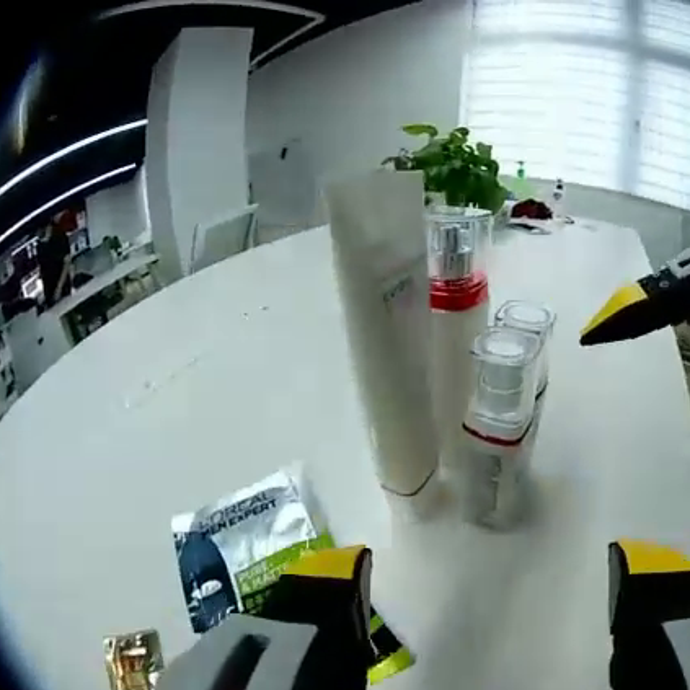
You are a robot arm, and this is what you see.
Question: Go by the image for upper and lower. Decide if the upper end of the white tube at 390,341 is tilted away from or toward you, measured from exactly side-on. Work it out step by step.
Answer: Ends: upper 377,171; lower 417,511
Axis, lower to upper (right, down, forward): x=-0.18, y=-0.88, z=-0.44
Result: Toward.

